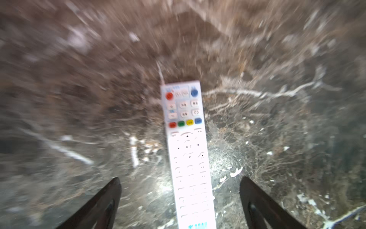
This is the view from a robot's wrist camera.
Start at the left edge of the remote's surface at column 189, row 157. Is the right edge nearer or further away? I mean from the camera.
Further away.
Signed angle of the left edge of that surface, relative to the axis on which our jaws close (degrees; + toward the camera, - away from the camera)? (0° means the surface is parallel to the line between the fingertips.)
7
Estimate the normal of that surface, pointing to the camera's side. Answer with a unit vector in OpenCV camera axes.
[0.16, 0.07, -0.99]
